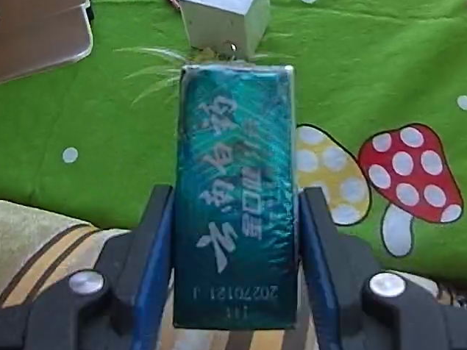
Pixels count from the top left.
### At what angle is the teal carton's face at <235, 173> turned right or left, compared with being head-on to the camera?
0°

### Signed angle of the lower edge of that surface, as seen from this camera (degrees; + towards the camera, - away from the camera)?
12

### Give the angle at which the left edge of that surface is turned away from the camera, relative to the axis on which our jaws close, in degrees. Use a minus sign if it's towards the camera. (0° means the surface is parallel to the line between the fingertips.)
0

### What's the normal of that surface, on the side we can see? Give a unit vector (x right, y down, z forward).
[-0.01, -0.20, -0.98]

